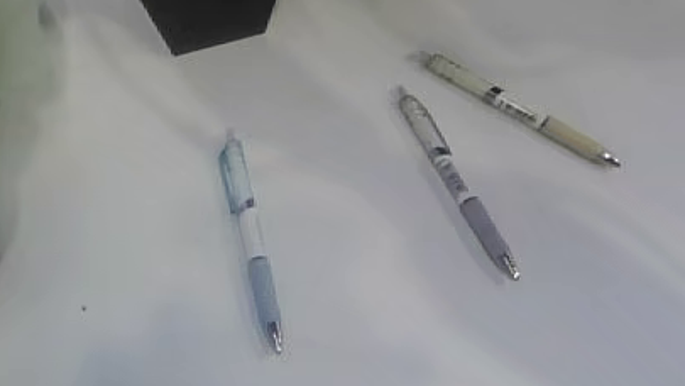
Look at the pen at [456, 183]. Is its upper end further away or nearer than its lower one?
Further away
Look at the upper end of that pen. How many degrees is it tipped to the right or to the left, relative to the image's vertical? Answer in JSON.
{"direction": "left", "degrees": 31}
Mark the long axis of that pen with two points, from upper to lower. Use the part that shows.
[400, 87] and [514, 281]
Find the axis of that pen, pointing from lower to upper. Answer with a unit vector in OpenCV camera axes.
(-0.39, -0.79, 0.47)
